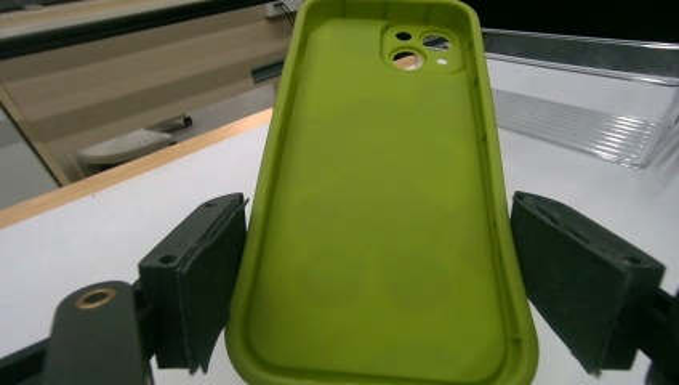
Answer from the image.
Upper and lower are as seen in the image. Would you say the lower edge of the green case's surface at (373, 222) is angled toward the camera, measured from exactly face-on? yes
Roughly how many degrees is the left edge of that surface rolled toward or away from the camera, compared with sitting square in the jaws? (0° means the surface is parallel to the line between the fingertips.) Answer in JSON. {"direction": "none", "degrees": 0}
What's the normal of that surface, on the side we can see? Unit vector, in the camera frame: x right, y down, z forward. [0.01, -0.49, -0.87]
